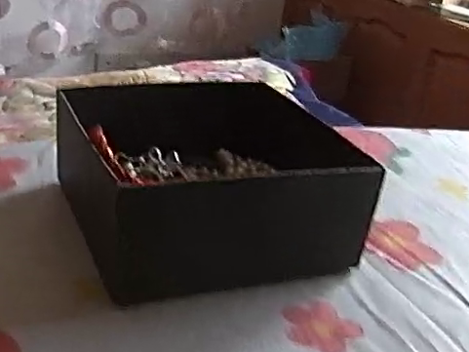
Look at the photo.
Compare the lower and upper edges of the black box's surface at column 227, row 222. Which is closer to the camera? upper
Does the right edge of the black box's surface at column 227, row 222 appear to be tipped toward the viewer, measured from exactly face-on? no
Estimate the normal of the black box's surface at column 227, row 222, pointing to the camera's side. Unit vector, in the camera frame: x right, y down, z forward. (0.42, 0.44, -0.79)
